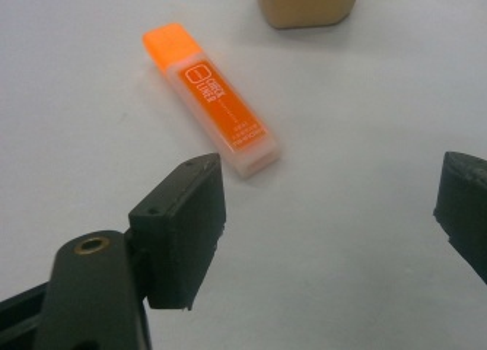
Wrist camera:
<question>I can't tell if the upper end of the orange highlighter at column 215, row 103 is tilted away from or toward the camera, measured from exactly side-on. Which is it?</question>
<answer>away</answer>
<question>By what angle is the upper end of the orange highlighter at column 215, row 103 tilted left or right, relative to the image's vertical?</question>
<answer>left by 39°</answer>
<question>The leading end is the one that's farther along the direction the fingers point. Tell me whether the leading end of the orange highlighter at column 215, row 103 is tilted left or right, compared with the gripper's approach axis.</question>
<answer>left</answer>
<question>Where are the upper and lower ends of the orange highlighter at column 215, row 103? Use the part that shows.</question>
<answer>column 153, row 28 and column 267, row 166</answer>
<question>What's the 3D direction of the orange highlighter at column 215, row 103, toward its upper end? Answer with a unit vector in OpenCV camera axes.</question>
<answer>[-0.53, -0.70, 0.49]</answer>
